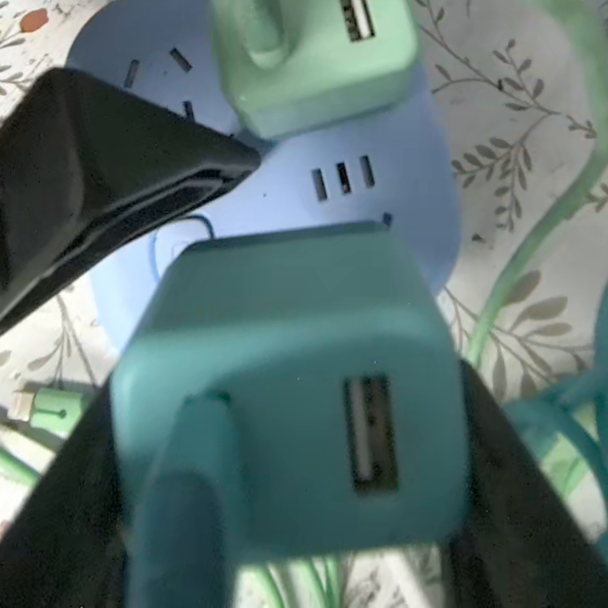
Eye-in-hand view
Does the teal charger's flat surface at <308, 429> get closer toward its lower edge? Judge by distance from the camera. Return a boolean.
false
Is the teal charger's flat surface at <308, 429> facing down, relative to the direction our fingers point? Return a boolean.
false
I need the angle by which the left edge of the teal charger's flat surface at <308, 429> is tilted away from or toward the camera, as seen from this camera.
3 degrees toward
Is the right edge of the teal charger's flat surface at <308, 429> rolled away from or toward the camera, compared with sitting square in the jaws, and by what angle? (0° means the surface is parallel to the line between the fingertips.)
1 degree away
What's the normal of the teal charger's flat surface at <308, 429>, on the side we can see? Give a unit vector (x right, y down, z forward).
[0.04, 0.29, -0.96]
